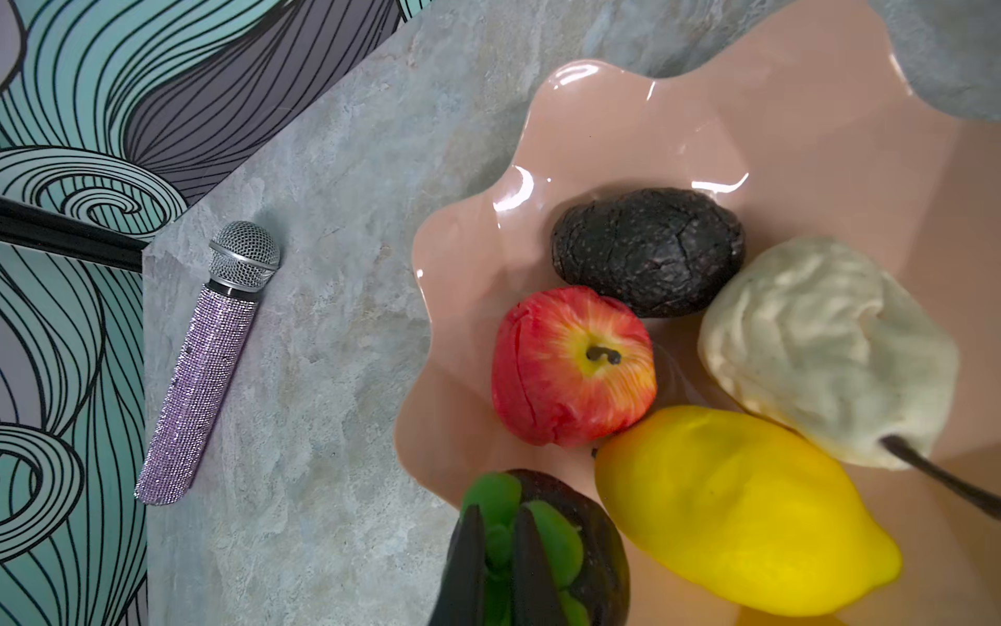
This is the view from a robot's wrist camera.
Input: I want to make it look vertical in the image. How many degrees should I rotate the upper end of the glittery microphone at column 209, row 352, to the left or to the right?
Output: turn it to the left by 20°
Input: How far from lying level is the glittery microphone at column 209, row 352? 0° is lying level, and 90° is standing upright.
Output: 2°
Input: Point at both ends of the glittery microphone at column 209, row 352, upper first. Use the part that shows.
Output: column 256, row 224 and column 154, row 504
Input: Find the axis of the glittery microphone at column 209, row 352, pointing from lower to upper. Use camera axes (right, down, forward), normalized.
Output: [0.40, -0.92, -0.02]
